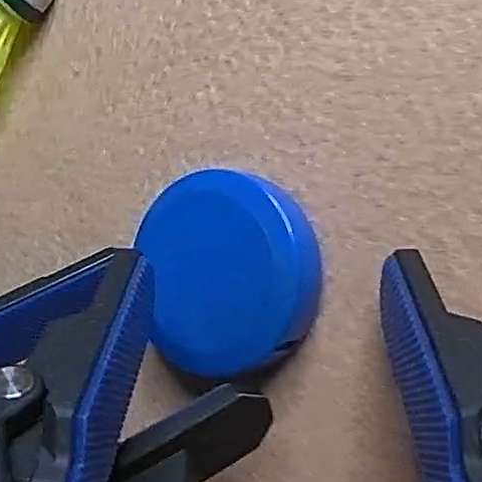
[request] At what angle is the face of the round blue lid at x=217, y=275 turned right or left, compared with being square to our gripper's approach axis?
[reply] left by 34 degrees
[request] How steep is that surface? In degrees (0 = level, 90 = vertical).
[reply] 2 degrees
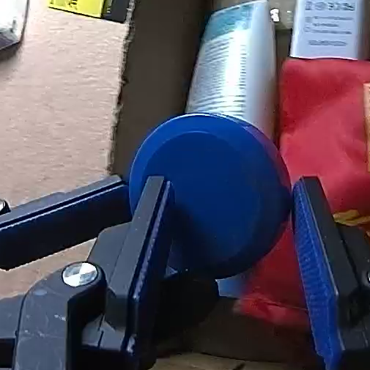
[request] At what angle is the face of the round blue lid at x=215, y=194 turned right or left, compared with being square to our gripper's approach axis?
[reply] left by 16 degrees
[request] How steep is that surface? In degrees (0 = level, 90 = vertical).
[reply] 18 degrees
